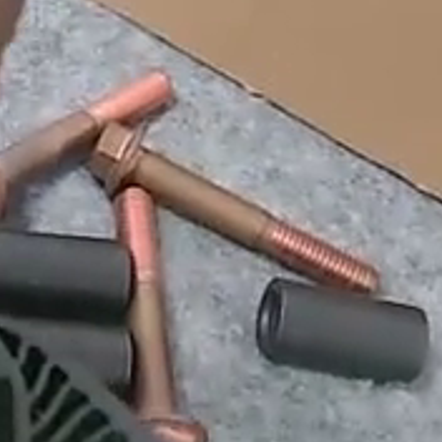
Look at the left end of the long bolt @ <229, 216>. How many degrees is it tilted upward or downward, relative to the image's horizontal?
upward by 27°
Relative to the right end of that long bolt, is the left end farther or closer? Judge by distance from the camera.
closer
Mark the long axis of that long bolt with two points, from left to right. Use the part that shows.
<94, 146> and <375, 292>
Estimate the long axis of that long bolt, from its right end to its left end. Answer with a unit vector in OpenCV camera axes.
[-0.87, -0.46, -0.16]
